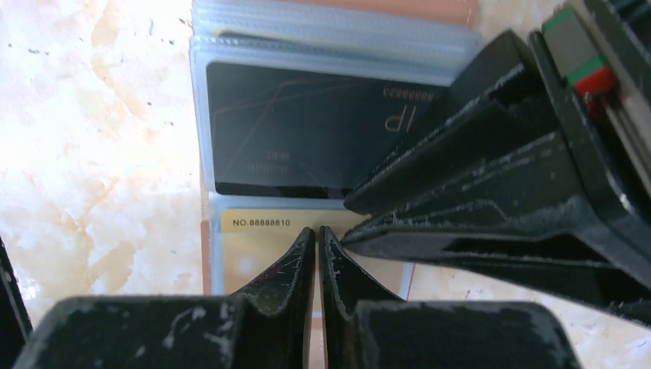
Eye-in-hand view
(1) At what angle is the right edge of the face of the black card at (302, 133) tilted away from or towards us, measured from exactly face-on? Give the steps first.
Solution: Normal (right, down, forward): (0.09, 0.59, -0.80)
Result: Away by 2 degrees
